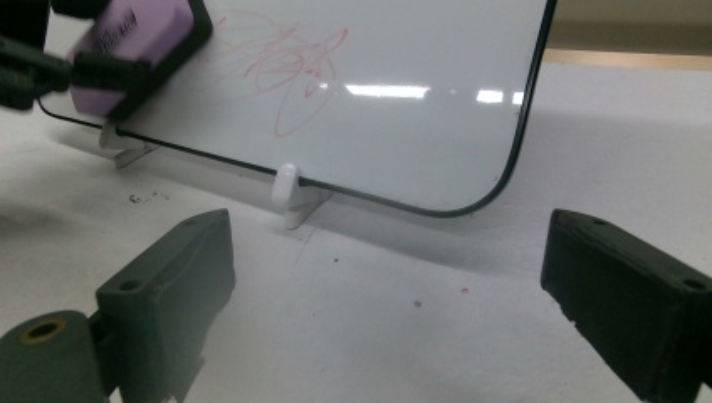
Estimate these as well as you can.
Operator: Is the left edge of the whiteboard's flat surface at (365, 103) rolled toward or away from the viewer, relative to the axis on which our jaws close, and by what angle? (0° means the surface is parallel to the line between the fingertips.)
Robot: 26 degrees away from the viewer.
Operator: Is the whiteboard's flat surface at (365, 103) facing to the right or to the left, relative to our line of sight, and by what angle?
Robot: 25 degrees to the left.
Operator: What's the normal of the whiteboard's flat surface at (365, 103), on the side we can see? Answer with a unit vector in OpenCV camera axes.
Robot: x=-0.43, y=-0.04, z=-0.90
